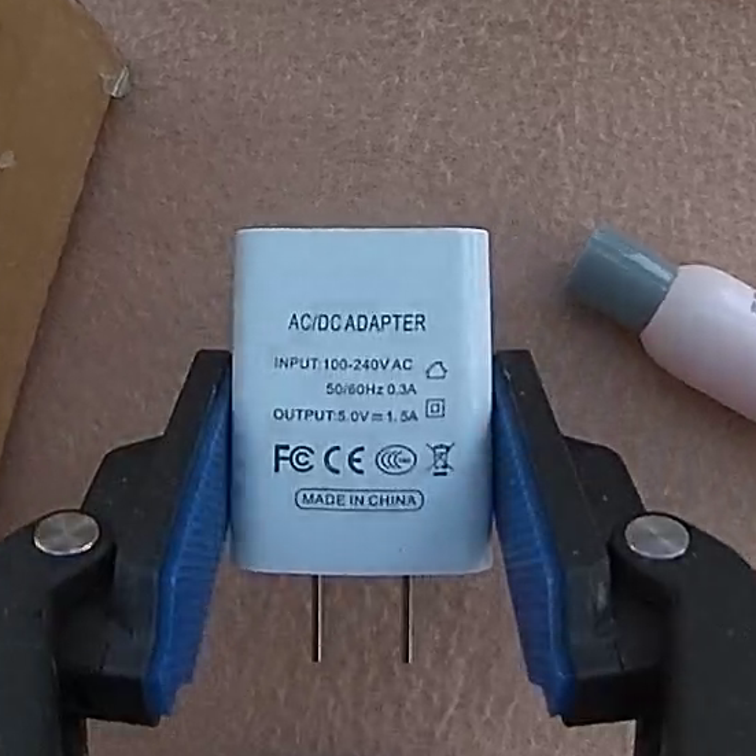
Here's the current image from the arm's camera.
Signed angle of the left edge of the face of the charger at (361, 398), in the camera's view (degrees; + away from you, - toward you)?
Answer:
0
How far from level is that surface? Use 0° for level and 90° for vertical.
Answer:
9 deg
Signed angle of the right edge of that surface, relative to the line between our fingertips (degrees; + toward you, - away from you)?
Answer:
0
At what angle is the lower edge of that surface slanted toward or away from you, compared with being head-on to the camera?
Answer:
away by 4 deg
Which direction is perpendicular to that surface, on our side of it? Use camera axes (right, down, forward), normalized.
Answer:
(0.02, 0.05, -1.00)
